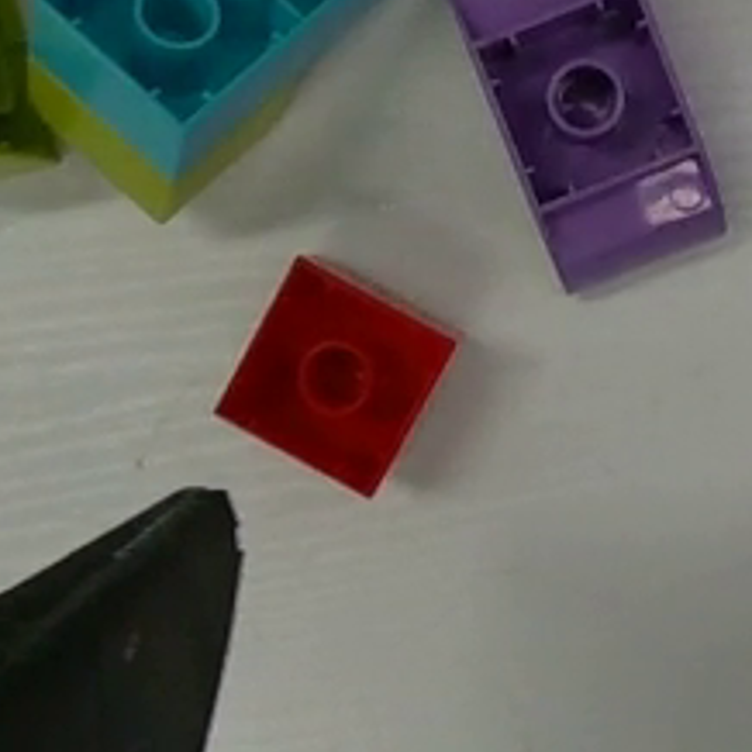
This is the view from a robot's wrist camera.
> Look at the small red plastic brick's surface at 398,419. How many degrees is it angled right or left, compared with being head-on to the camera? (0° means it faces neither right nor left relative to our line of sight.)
left by 6 degrees
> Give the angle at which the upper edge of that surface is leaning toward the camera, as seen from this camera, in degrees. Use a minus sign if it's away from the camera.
7
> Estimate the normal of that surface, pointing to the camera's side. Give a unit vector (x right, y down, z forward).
(-0.12, 0.09, -0.99)
